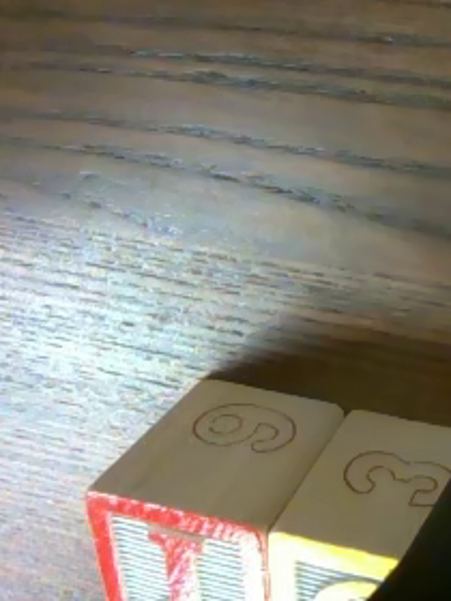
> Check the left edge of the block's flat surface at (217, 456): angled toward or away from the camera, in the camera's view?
away
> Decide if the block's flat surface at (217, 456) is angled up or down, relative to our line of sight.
up
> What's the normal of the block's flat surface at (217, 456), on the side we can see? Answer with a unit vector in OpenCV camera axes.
x=-0.13, y=-0.84, z=-0.53
